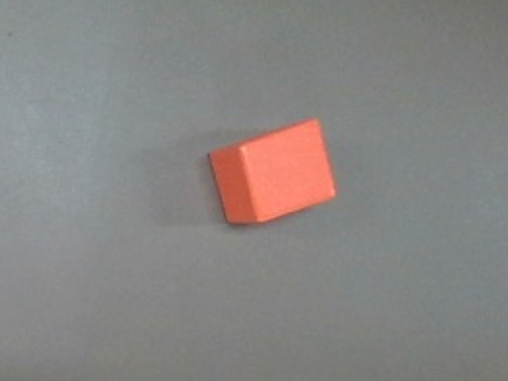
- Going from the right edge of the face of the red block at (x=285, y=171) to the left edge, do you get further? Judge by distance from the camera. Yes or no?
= no
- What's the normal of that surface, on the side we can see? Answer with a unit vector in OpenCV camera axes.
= x=0.40, y=-0.01, z=-0.92
